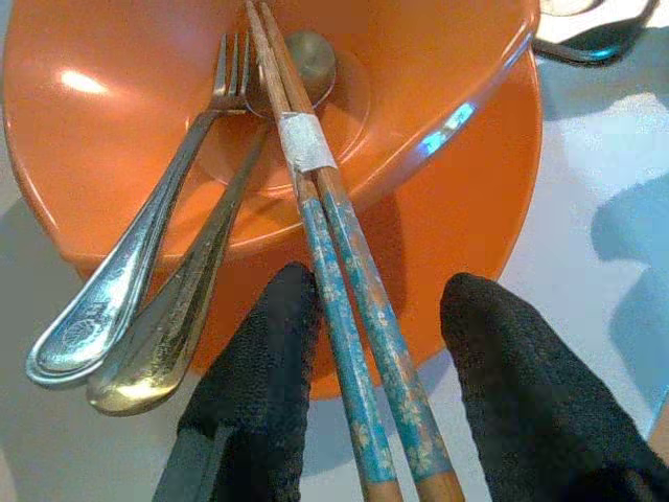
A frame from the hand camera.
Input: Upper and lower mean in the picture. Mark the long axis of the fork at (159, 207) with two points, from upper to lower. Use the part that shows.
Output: (254, 42) and (55, 390)
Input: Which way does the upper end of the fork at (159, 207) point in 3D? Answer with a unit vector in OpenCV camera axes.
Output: x=0.08, y=-0.72, z=0.69
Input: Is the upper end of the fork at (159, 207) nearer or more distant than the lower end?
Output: More distant.
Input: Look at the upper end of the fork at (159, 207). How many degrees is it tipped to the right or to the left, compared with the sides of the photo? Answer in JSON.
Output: {"direction": "right", "degrees": 30}
